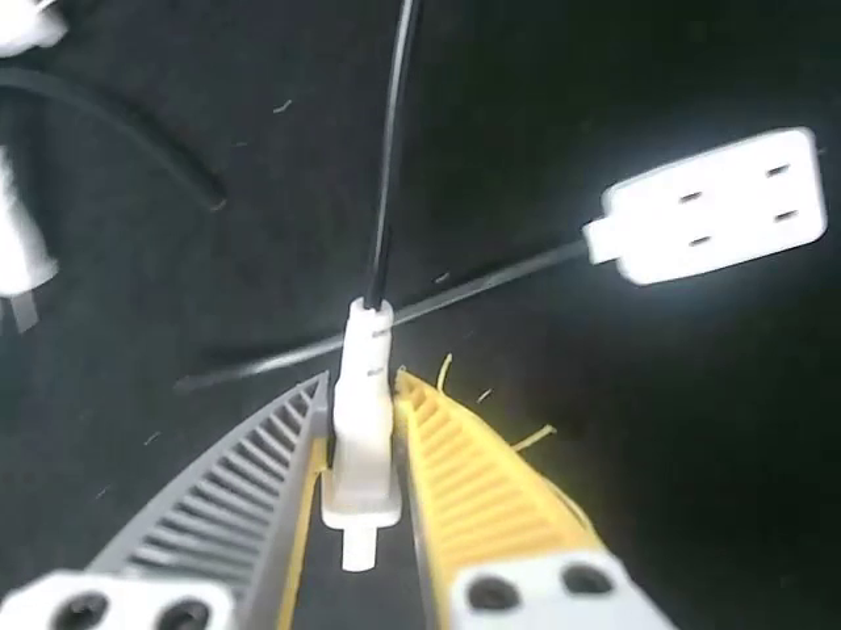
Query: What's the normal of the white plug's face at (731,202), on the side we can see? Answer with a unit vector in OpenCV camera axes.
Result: [-0.11, 0.19, -0.98]
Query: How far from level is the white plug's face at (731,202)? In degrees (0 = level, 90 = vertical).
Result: 3°
